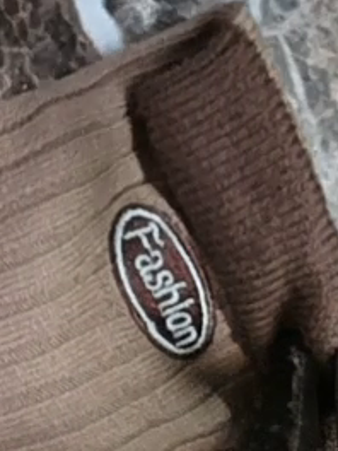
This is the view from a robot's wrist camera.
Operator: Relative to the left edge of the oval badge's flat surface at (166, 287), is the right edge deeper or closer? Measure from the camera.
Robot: Deeper
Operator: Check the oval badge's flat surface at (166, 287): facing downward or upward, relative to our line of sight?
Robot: Down
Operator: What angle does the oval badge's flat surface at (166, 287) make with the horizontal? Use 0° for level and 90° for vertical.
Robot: 4 degrees
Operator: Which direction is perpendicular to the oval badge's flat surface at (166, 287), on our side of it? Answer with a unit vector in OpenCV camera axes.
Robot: x=0.35, y=0.08, z=-0.94
